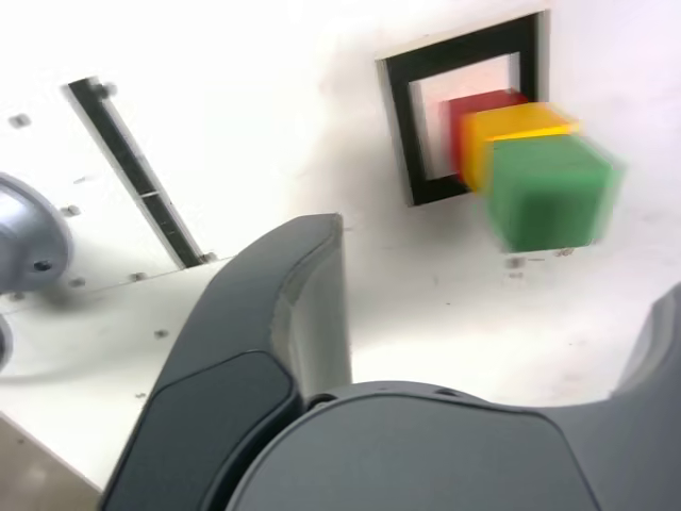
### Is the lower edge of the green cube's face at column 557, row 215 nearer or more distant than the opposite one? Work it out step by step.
Normal (right, down, forward): [-0.02, 0.57, -0.82]
Result: more distant

